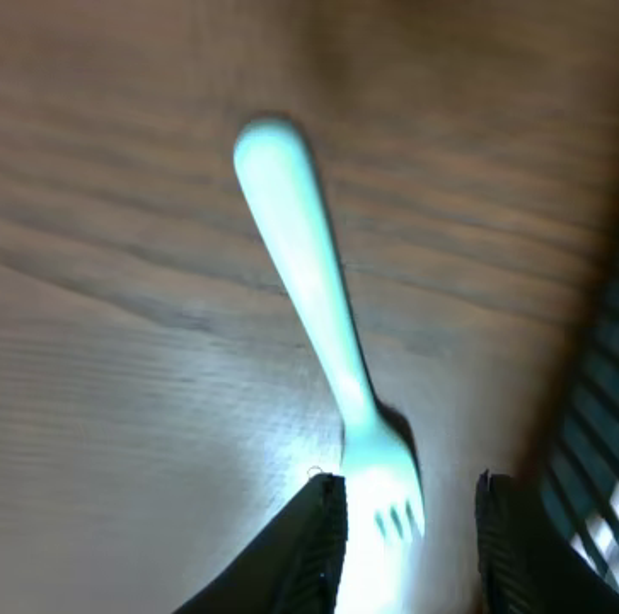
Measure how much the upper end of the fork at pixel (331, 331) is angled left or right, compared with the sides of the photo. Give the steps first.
Ends: upper (257, 120); lower (406, 542)
Result: left by 19°
